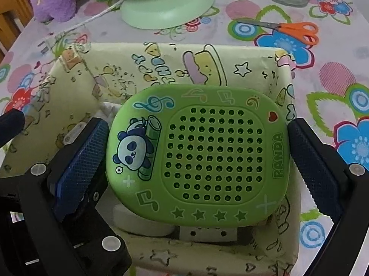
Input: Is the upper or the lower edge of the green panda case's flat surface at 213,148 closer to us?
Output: the lower edge
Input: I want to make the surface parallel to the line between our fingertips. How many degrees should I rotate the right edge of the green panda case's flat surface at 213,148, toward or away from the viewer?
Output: turn it 1° away from the viewer
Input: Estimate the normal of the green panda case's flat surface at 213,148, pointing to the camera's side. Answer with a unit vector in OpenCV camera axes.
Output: x=-0.06, y=-0.19, z=-0.98
